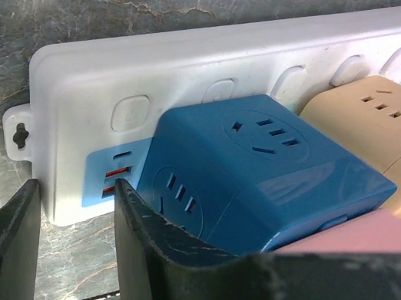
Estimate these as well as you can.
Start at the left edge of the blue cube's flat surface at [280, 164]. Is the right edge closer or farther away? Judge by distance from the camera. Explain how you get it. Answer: Normal (right, down, forward): (0.31, -0.74, -0.60)
Result: Farther away.
